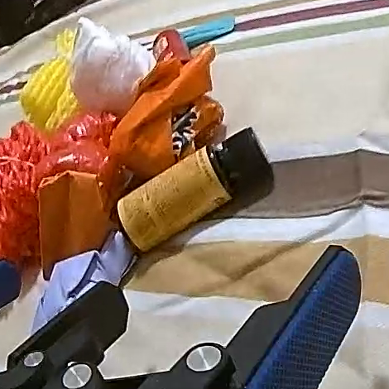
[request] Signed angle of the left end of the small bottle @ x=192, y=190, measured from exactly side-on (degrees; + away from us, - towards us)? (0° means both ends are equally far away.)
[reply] 14
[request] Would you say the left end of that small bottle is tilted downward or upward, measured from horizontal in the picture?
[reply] down
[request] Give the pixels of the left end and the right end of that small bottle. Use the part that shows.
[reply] x=124, y=231 and x=263, y=150
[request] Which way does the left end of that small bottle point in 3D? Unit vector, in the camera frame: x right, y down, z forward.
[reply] [-0.85, 0.47, 0.23]
